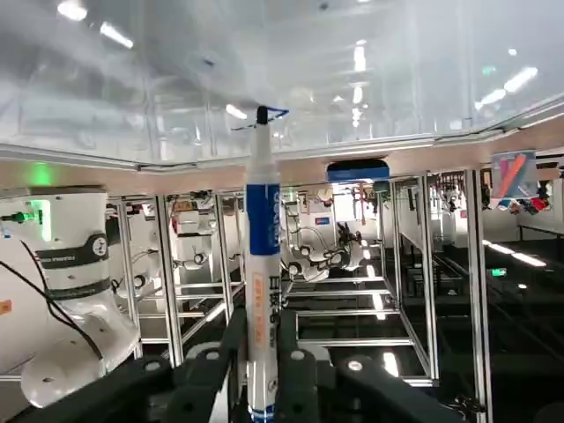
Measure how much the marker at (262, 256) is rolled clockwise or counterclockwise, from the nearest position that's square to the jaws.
1 deg clockwise
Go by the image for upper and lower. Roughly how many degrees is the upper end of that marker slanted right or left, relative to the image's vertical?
0 deg
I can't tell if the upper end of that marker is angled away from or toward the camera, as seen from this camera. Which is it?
toward the camera
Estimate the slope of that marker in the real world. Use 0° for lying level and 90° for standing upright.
83 deg
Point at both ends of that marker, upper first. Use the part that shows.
(263, 106) and (262, 421)
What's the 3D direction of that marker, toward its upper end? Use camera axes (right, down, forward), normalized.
x=0.01, y=-0.99, z=-0.12
